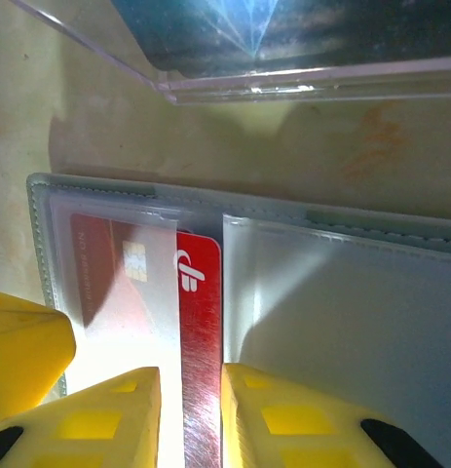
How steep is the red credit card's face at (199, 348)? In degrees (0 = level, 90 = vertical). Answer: 1°
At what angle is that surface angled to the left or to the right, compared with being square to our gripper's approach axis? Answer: 39° left
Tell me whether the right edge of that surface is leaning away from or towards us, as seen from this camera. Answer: Towards
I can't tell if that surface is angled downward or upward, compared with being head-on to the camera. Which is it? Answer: Down
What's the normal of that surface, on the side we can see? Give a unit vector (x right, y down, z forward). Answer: (-0.54, 0.27, -0.80)
